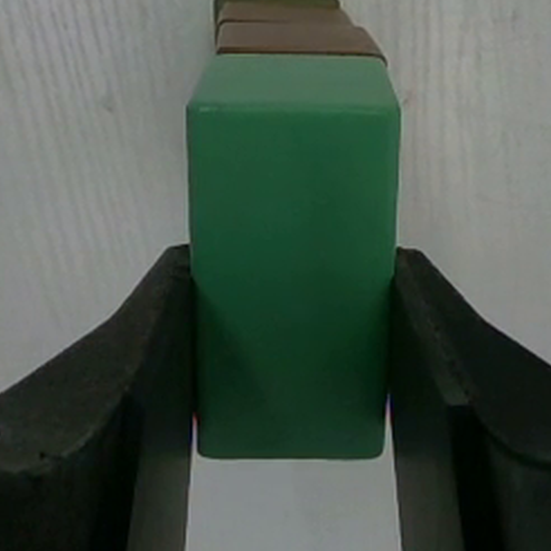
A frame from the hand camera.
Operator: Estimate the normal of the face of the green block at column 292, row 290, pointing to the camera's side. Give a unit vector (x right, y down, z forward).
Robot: x=0.00, y=0.44, z=-0.90
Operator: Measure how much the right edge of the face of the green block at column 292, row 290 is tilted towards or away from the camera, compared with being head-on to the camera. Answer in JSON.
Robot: {"direction": "away", "degrees": 1}
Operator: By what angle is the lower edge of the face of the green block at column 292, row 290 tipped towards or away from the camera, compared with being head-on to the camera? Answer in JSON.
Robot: {"direction": "away", "degrees": 27}
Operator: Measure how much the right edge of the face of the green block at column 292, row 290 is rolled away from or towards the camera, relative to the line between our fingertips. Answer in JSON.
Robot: {"direction": "away", "degrees": 2}
